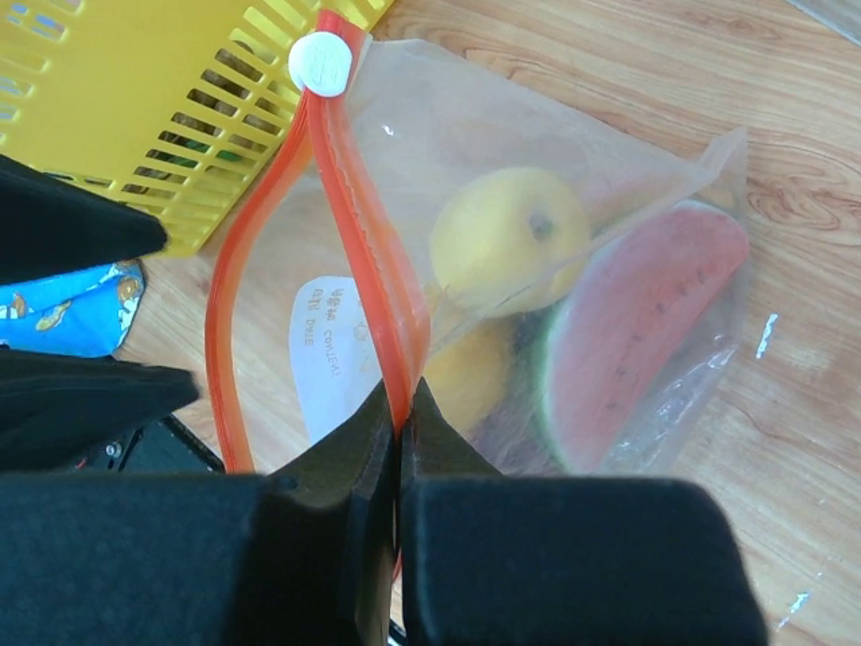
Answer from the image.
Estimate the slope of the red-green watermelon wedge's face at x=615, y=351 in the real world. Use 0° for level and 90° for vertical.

9°

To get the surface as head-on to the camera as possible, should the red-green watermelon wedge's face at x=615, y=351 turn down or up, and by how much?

turn it 5° up

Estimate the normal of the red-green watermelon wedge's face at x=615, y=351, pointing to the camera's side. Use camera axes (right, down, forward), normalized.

(-0.26, 0.04, -0.97)

